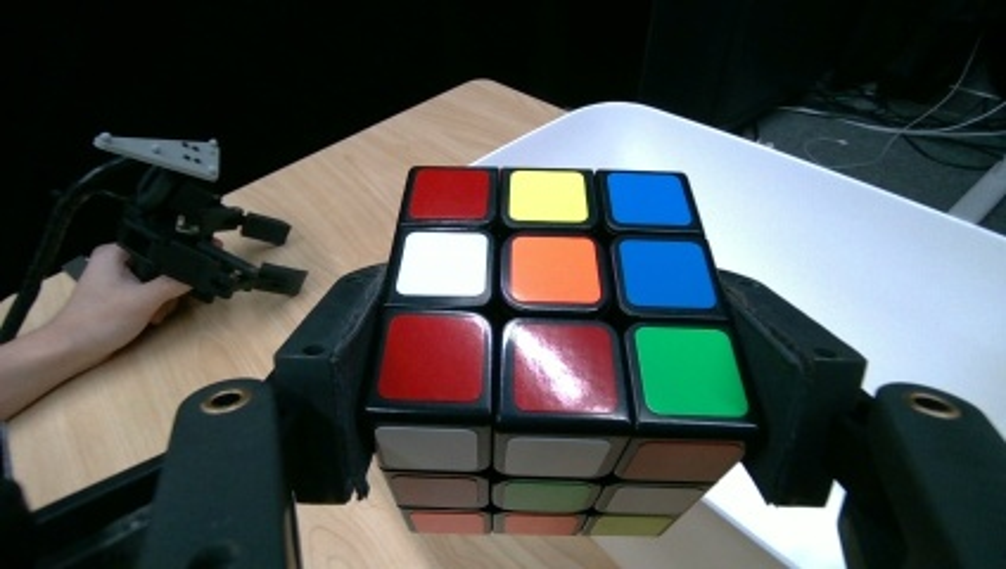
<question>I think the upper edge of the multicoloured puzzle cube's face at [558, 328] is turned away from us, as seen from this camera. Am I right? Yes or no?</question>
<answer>Yes.</answer>
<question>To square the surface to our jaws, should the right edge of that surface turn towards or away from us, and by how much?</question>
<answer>Turn it 1° towards us.</answer>
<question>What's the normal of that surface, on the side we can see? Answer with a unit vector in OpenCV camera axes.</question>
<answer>x=0.02, y=-0.60, z=-0.80</answer>
